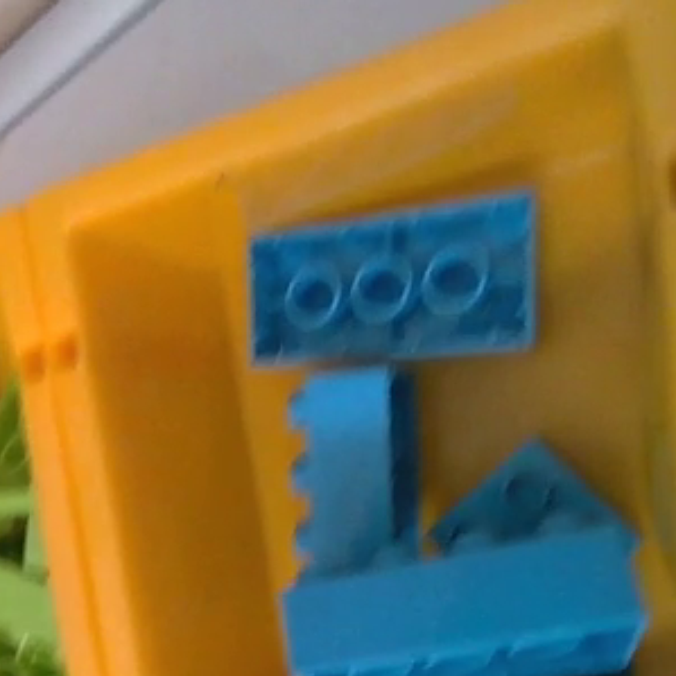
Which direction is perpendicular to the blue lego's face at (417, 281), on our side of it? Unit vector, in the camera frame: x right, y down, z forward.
(-0.20, 0.01, -0.98)
